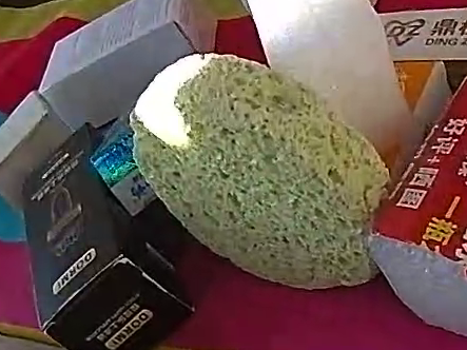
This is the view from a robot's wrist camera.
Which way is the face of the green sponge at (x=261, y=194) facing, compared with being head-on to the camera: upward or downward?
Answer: Downward.
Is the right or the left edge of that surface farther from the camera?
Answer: The left edge.
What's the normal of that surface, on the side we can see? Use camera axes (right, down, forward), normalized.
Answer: [-0.54, 0.71, -0.45]
